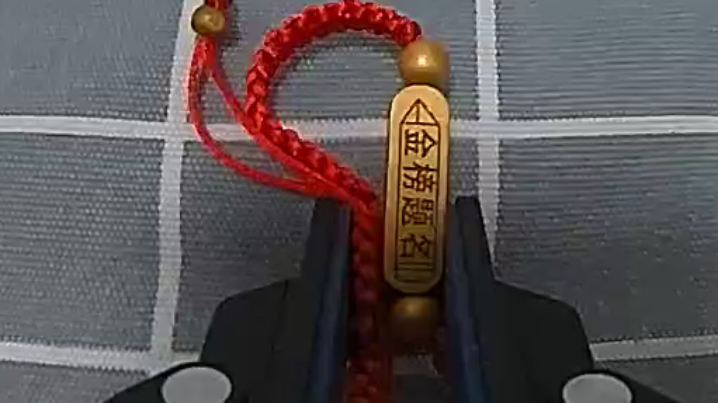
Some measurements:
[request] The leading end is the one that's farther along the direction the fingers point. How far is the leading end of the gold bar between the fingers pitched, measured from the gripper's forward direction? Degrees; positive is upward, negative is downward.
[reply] 51
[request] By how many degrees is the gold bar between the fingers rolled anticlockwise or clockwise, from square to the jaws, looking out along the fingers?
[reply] clockwise by 3 degrees
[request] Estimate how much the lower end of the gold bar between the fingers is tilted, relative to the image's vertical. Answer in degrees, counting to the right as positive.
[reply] -2
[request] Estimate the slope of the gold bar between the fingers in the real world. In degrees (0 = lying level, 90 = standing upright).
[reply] 3 degrees
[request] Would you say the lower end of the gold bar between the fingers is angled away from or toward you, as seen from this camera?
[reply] toward me
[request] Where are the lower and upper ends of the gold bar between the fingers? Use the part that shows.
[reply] column 411, row 293 and column 420, row 85
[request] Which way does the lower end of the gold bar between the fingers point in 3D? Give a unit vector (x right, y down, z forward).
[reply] x=-0.06, y=0.98, z=-0.20
